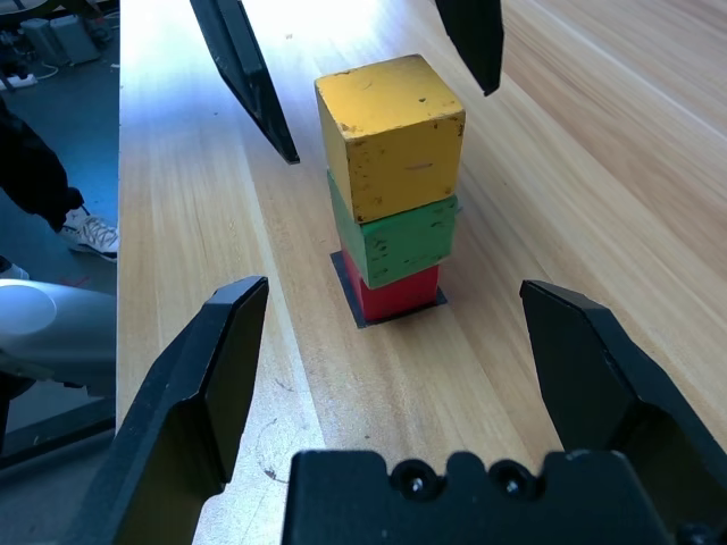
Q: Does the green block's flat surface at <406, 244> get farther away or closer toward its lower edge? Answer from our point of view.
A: farther away
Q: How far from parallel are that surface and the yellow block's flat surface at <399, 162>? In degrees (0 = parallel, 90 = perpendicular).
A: 8 degrees
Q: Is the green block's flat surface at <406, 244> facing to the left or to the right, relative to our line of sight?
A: right
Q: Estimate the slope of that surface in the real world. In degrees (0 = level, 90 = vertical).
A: 90 degrees
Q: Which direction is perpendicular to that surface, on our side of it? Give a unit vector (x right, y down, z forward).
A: [0.35, 0.72, -0.60]
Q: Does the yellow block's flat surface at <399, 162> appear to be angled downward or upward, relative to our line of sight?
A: down
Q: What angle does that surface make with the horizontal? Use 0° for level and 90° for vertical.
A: 83 degrees
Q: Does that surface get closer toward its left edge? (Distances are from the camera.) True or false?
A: true
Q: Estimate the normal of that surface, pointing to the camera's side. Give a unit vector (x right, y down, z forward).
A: [0.27, 0.67, -0.69]
